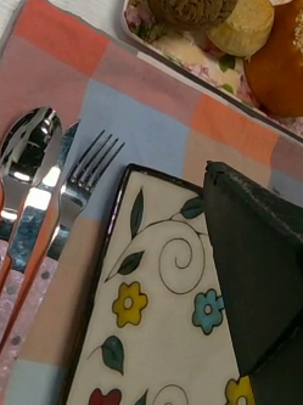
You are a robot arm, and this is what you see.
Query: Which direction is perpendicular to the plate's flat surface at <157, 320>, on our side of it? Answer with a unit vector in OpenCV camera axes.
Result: (0.59, 0.03, -0.80)
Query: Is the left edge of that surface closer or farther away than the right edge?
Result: Closer
